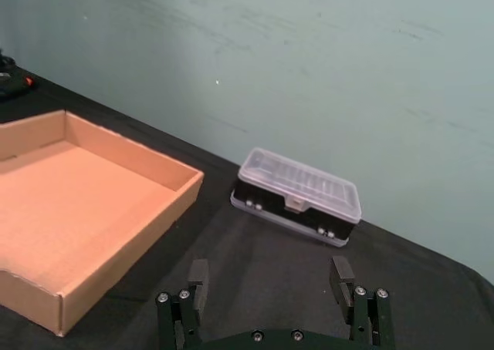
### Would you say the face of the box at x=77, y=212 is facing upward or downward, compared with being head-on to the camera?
Up.

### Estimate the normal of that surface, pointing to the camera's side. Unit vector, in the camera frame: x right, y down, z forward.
(0.30, -0.83, -0.47)

